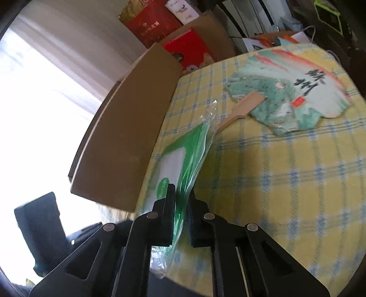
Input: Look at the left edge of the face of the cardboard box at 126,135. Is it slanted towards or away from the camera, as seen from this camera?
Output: Towards.
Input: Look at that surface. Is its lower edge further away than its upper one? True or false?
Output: False.
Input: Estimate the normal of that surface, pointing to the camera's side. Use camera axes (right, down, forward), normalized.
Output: x=0.75, y=-0.11, z=-0.65
